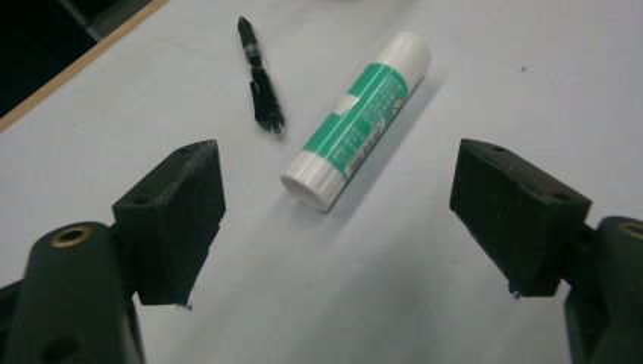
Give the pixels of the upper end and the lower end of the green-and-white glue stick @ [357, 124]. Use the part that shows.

[421, 40] and [299, 199]

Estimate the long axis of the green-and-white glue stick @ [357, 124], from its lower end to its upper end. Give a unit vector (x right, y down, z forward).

[0.58, -0.76, 0.29]

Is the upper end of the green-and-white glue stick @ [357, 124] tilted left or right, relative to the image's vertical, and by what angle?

Right by 37°

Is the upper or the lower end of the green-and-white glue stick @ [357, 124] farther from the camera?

Upper

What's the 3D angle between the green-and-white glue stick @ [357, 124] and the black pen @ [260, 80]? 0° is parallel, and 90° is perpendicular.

53°

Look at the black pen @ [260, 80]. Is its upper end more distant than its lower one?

Yes

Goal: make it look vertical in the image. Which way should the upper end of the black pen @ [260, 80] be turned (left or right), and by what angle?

Turn it right by 14°

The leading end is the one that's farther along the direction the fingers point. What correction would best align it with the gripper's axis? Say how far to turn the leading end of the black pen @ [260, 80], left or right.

Turn it right by 18°

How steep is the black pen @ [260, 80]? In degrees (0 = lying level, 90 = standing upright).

1°

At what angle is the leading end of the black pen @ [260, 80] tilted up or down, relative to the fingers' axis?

Up by 35°

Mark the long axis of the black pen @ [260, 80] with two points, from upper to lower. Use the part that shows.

[243, 16] and [274, 137]

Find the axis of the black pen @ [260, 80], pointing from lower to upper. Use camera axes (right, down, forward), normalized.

[-0.26, -0.76, 0.59]

